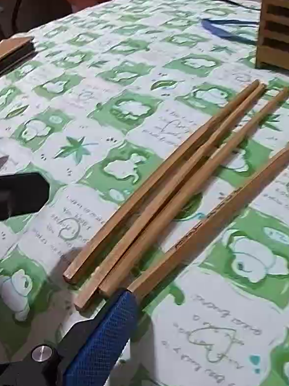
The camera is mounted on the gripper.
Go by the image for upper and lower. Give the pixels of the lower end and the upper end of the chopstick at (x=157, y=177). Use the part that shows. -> (x=66, y=280) and (x=259, y=82)
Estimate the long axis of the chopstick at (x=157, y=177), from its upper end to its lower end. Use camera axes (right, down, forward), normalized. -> (-0.62, 0.64, -0.45)
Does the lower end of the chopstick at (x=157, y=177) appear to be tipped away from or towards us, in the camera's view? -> Towards
